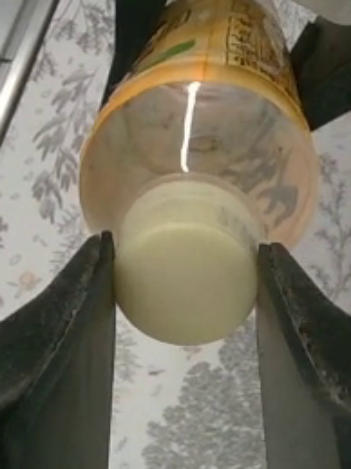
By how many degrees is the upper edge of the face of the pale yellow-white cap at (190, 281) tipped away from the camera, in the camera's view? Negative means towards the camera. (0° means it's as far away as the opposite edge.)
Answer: -33
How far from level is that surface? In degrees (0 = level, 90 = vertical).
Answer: 42 degrees
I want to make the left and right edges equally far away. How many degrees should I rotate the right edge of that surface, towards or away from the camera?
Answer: turn it 1 degree away from the camera
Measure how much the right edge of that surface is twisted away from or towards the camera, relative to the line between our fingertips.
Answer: 0 degrees
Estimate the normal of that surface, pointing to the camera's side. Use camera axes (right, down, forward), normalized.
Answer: (-0.03, 0.49, -0.87)
